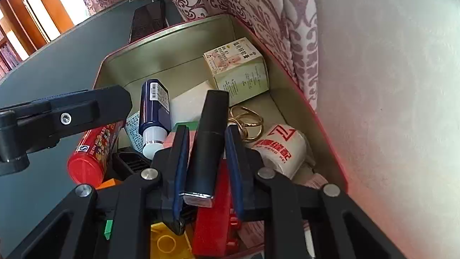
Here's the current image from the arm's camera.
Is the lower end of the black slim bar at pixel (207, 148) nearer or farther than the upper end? Nearer
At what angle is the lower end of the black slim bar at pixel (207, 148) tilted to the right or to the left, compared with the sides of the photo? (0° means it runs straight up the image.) 13 deg to the left
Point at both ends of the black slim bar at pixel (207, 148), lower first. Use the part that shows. (193, 206) and (221, 90)
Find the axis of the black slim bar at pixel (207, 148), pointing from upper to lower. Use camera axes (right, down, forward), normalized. (-0.12, 0.78, -0.61)
